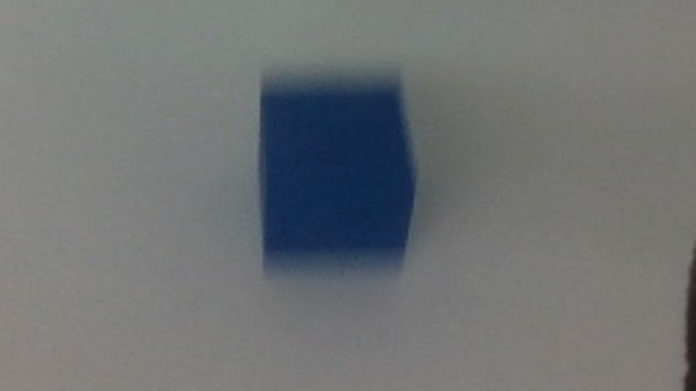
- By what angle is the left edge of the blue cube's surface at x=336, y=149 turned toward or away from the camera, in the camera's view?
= toward by 5 deg
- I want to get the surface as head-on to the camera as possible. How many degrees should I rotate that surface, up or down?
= turn it down by 44 deg
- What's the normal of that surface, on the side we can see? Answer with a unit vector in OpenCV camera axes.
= x=0.06, y=-0.66, z=-0.75
